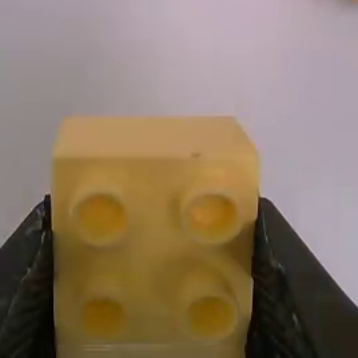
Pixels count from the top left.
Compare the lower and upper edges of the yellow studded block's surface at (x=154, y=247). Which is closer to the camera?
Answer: upper
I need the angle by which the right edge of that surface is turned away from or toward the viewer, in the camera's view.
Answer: 1 degree away
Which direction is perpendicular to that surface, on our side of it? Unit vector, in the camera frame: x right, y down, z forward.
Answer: [0.06, 0.30, -0.95]
